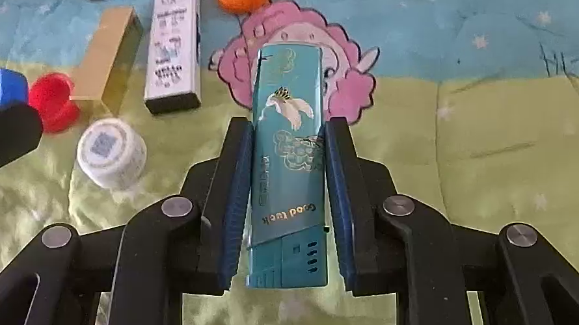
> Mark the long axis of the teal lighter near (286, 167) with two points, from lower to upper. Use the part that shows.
(285, 288) and (288, 43)
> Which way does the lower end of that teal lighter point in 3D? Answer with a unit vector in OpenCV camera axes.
(-0.01, 0.98, -0.22)
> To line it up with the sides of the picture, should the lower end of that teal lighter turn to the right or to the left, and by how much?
turn it to the right by 1 degree
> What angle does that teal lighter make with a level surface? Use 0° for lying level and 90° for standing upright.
11 degrees
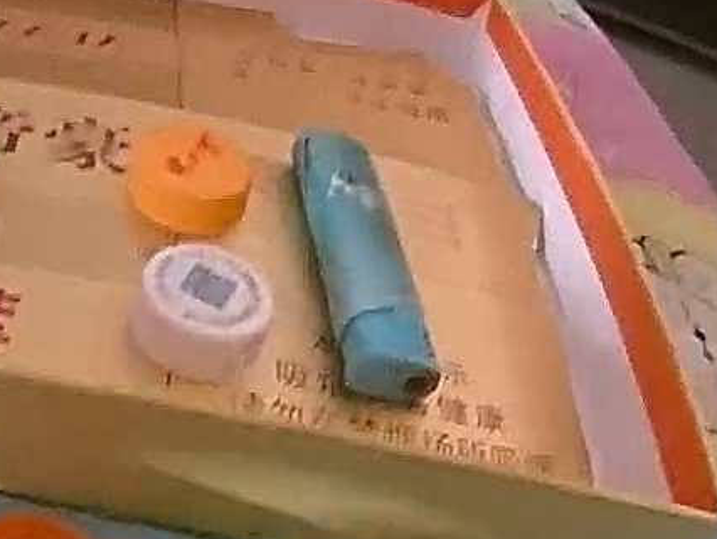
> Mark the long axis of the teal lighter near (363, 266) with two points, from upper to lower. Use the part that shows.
(319, 125) and (398, 409)
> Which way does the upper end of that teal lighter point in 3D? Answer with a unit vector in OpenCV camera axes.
(-0.18, -0.68, 0.71)
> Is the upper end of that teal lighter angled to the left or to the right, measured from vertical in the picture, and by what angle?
to the left by 16 degrees
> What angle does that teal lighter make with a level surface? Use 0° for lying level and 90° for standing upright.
4 degrees
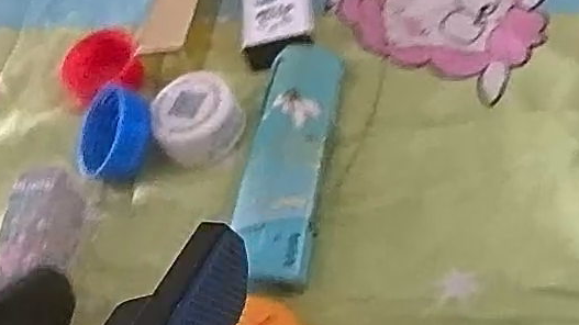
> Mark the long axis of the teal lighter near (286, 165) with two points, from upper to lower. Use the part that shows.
(308, 44) and (267, 286)
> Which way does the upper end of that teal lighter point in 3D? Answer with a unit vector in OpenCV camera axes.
(0.14, -0.82, 0.55)
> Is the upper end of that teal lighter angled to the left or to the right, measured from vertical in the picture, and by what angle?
to the right by 9 degrees
